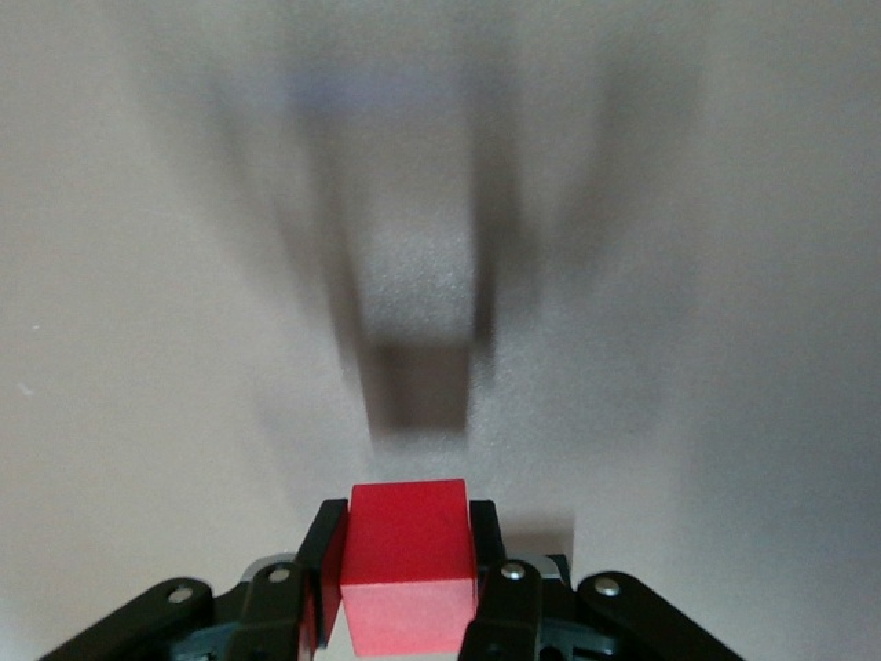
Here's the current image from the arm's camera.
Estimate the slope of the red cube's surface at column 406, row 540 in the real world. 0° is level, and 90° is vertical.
85 degrees.
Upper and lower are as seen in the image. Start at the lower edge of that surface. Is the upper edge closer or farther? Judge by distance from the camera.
Farther.
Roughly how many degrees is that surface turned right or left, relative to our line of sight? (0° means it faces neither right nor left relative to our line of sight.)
6 degrees left.
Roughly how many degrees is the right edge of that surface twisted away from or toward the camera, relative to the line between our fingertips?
2 degrees toward.
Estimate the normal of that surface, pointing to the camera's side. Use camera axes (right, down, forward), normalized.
(-0.05, -0.89, -0.45)
